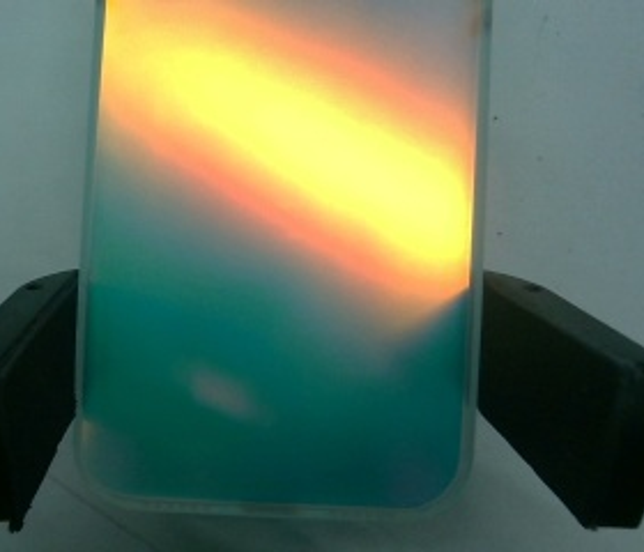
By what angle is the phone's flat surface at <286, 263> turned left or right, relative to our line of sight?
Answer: 5° right
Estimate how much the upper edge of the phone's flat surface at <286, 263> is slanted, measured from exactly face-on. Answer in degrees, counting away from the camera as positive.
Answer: 3
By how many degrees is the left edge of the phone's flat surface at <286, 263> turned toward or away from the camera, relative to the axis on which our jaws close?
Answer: 2° away
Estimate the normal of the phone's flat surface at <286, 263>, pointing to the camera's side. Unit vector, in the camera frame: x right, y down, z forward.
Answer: [0.16, -0.04, -0.99]
